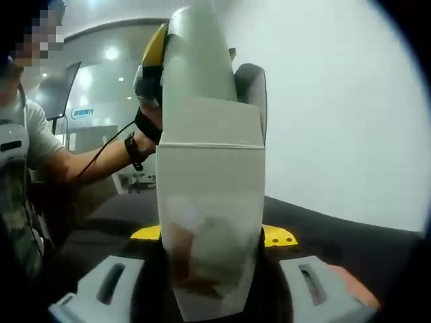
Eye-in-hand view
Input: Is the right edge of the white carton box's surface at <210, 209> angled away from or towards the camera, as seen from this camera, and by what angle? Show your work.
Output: Normal (right, down, forward): x=0.16, y=-0.01, z=-0.99
Result: 8° away from the camera
